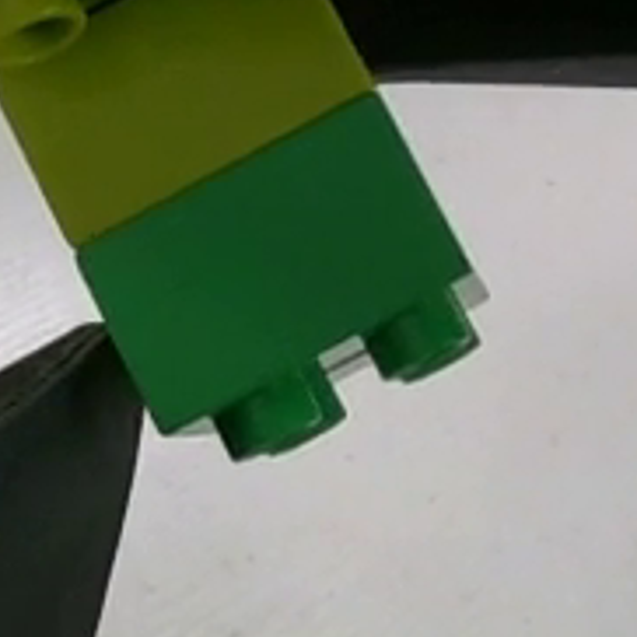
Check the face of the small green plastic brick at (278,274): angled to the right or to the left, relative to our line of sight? to the left
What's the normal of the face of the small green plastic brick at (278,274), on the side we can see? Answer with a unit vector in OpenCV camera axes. x=-0.20, y=-0.05, z=-0.98
